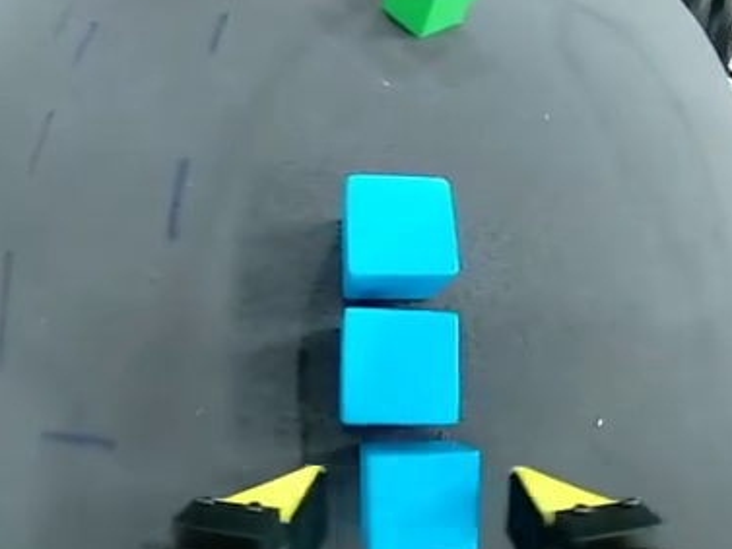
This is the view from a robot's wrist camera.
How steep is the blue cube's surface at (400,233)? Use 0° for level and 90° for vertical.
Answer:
1 deg.
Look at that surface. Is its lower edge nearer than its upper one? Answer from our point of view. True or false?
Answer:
True.
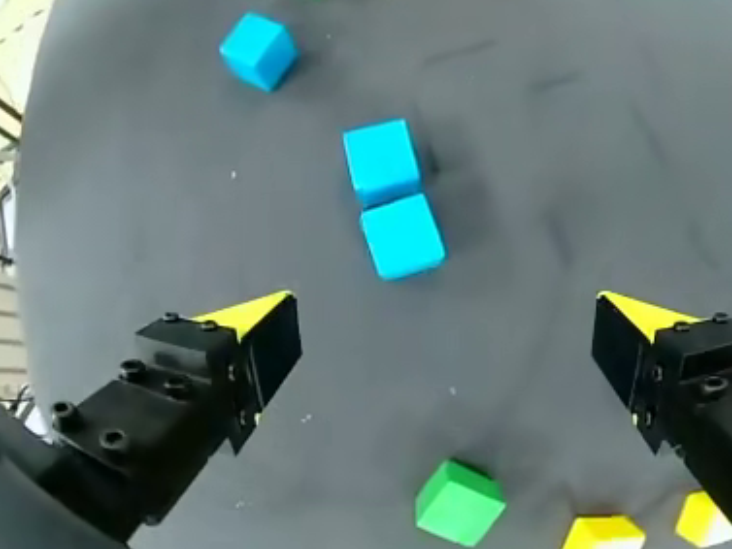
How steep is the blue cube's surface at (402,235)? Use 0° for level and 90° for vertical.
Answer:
1 deg.
